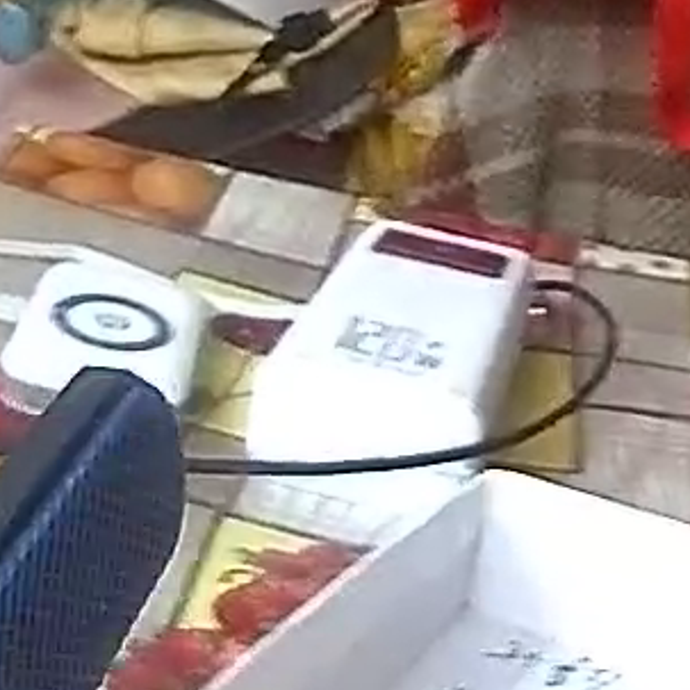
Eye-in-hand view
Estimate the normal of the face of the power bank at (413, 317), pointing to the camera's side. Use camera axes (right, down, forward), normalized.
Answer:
(0.12, -0.90, -0.41)
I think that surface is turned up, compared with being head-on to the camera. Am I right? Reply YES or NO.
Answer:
YES
